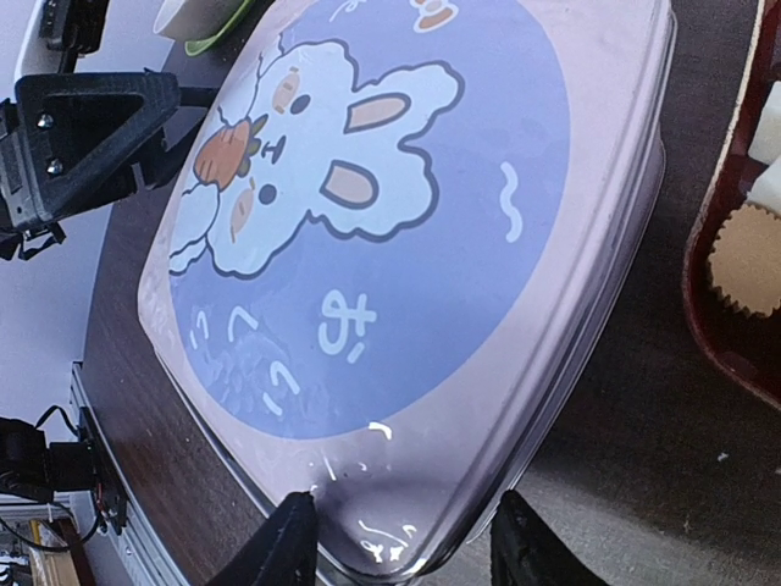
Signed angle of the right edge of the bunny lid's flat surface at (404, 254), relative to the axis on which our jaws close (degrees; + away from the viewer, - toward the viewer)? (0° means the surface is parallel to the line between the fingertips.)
-31
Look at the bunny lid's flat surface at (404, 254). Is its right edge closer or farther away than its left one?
Closer.
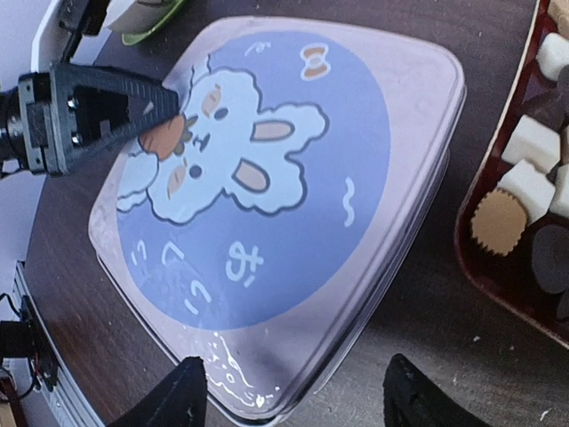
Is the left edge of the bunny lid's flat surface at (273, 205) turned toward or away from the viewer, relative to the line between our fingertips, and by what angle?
23° away.
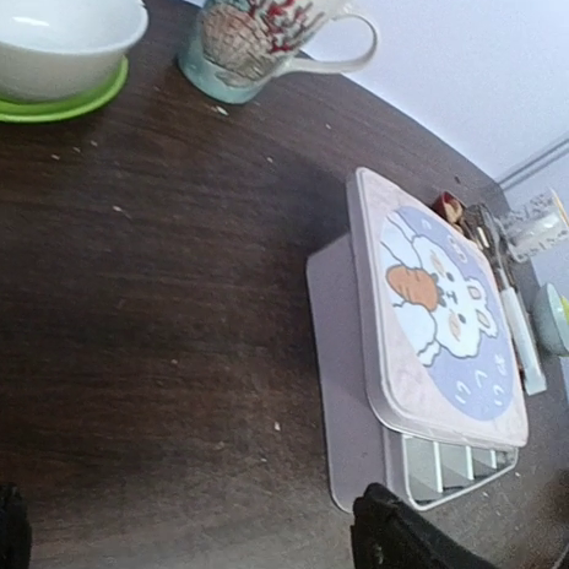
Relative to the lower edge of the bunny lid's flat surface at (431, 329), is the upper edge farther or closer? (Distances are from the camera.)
Farther.
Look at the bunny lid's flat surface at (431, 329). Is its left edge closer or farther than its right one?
Closer.
